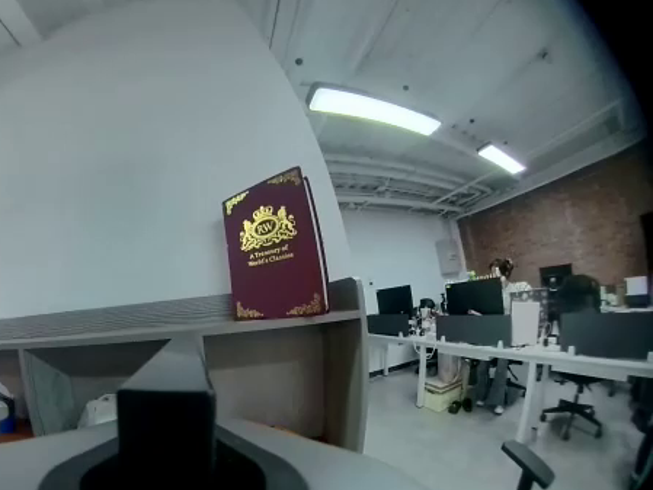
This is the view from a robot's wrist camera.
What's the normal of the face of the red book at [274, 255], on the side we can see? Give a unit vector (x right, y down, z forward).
(-0.24, -0.19, -0.95)
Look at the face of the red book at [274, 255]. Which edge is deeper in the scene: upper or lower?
the upper edge
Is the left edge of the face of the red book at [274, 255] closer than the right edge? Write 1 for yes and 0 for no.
0
